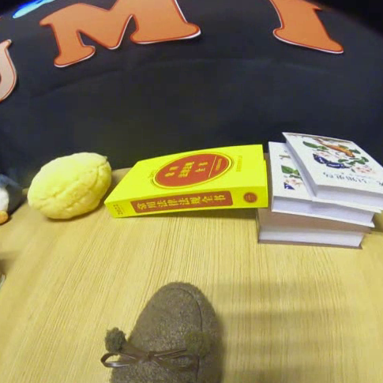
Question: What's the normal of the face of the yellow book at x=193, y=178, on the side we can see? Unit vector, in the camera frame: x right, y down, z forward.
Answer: (-0.28, -0.82, -0.50)

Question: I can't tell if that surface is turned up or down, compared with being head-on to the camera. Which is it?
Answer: up

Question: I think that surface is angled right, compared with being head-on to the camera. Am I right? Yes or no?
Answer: no

